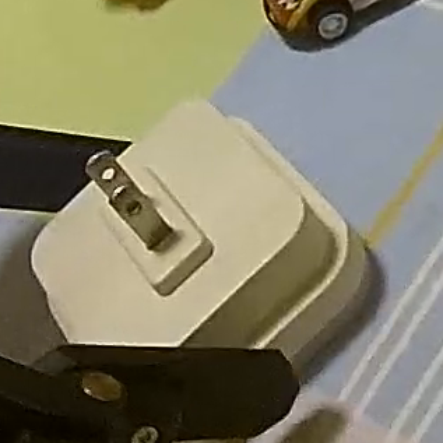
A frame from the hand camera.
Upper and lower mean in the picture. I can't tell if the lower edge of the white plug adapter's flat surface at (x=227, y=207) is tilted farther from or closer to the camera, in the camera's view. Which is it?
closer to the camera
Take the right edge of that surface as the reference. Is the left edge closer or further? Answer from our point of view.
further
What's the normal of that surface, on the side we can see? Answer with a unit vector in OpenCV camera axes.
x=-0.46, y=-0.53, z=-0.72
